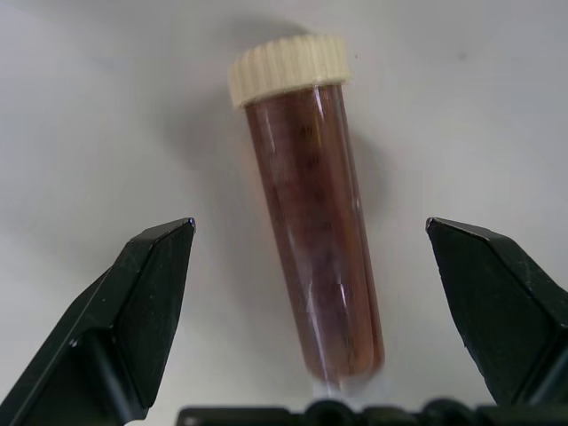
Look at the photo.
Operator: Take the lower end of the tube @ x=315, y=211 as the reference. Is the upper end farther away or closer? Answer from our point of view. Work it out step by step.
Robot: Ends: upper x=276, y=39; lower x=354, y=386
Axis, lower to upper (right, down, forward): [-0.23, -0.95, -0.19]
Result: Closer.
